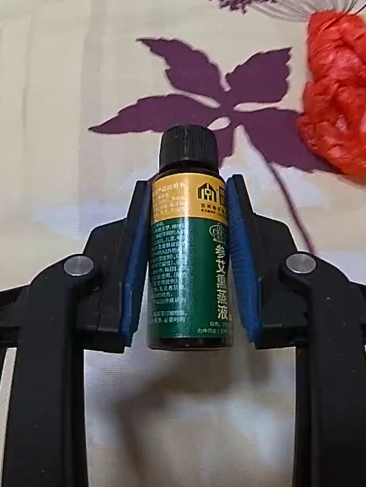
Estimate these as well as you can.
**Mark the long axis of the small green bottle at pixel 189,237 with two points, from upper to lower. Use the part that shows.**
188,125 and 191,349

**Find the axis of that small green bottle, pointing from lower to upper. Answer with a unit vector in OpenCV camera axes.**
[-0.01, -0.97, 0.24]

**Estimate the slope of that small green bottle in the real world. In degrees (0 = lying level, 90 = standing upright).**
10°

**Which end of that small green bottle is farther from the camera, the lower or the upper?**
upper

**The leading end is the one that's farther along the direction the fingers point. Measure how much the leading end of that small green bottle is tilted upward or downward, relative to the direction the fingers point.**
39° up

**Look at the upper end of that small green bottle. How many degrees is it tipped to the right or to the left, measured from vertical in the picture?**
1° left

